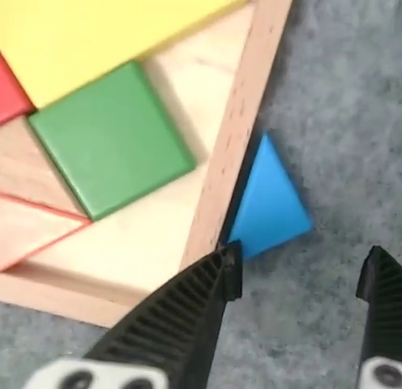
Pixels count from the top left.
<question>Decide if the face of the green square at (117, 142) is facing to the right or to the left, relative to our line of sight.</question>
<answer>Left.</answer>
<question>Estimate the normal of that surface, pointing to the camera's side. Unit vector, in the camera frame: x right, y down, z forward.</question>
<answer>x=-0.12, y=0.16, z=-0.98</answer>
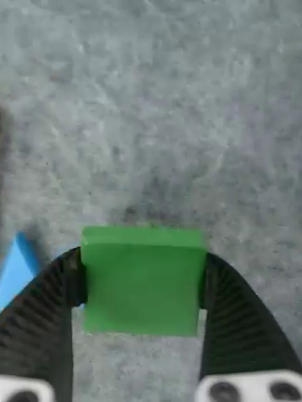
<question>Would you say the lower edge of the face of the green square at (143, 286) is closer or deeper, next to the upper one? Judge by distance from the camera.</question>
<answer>Deeper.</answer>
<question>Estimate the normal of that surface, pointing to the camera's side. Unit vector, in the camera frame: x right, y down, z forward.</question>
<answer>x=-0.04, y=0.37, z=-0.93</answer>
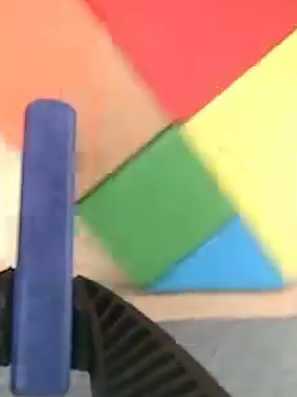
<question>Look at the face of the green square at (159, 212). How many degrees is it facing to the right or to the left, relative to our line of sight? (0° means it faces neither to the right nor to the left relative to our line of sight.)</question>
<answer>27° right.</answer>
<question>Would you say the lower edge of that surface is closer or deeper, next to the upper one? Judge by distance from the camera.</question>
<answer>Deeper.</answer>
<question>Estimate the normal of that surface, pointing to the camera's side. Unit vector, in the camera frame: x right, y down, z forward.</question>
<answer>x=0.41, y=0.37, z=-0.83</answer>
